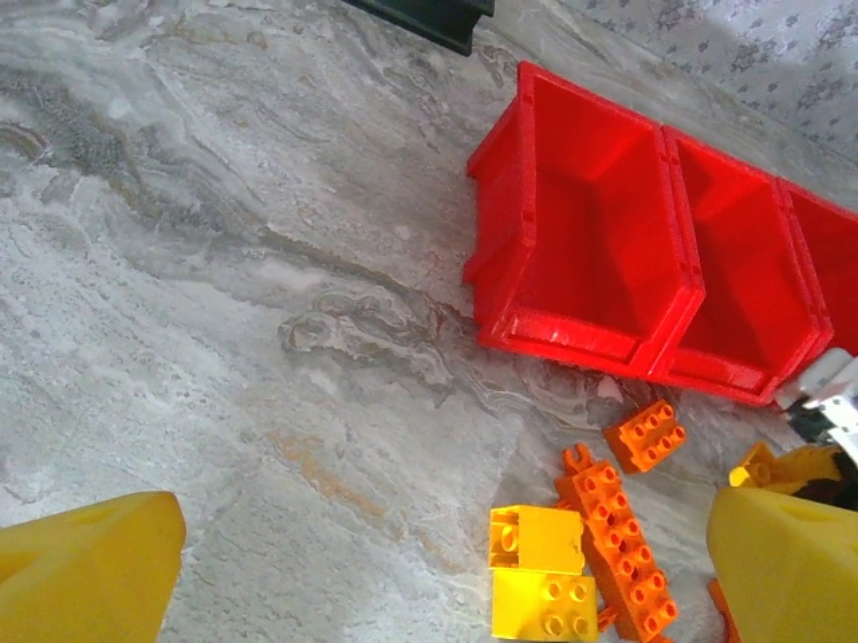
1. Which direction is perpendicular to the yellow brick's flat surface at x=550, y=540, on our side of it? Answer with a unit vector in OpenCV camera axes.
(0.37, -0.37, -0.85)
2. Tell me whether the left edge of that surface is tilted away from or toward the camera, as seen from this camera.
toward
